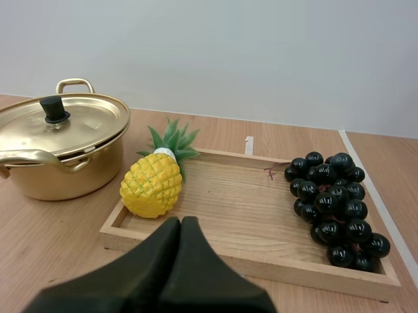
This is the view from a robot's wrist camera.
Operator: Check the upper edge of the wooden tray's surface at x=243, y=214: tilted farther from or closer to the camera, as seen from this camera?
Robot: Farther
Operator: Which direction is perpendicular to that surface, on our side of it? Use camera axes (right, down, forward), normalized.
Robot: [0.03, -0.81, -0.58]
